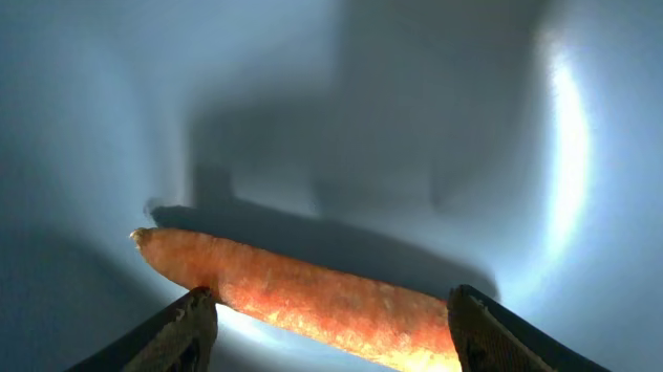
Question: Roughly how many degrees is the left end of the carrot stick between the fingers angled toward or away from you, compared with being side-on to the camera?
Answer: toward by 4°

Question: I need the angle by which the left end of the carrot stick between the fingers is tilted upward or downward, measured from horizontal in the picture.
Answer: up by 19°

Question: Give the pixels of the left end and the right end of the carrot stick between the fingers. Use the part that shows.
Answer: column 129, row 238 and column 463, row 350

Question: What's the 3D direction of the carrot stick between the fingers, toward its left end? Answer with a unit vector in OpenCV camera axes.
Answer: (-0.94, -0.33, -0.05)

